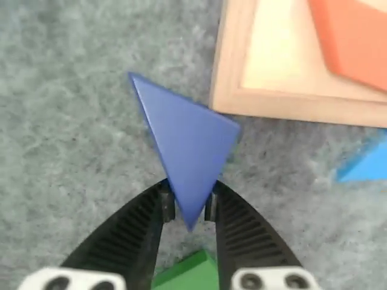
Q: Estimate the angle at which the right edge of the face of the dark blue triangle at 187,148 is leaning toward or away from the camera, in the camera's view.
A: 8 deg away
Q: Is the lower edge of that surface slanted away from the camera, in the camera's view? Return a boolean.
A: True
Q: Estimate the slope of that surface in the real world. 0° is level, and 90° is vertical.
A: 11 deg
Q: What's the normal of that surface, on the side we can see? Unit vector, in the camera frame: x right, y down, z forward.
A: x=0.16, y=0.25, z=-0.95
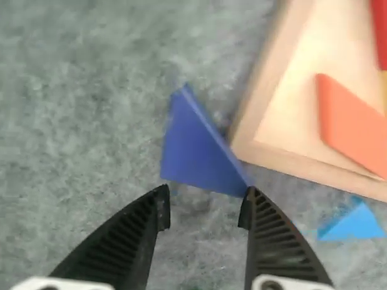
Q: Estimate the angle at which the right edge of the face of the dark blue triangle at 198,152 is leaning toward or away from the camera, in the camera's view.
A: 1 deg toward
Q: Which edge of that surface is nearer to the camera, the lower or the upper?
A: Upper
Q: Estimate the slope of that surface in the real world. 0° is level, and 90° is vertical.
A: 15 deg
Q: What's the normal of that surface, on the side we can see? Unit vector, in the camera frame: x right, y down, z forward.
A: x=-0.02, y=0.39, z=-0.92
